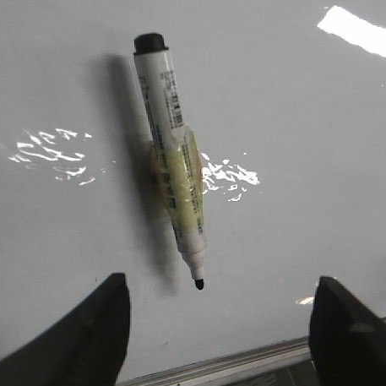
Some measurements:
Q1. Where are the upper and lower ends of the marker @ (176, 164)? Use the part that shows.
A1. (148, 33) and (202, 288)

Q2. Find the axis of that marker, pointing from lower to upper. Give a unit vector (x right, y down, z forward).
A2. (-0.18, -0.91, -0.36)

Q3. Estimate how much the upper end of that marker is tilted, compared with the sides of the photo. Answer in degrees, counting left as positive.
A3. 12

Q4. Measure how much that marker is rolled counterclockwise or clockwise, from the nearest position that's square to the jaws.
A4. Counterclockwise by 12 deg

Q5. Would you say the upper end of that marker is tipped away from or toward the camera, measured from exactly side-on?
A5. Toward the camera

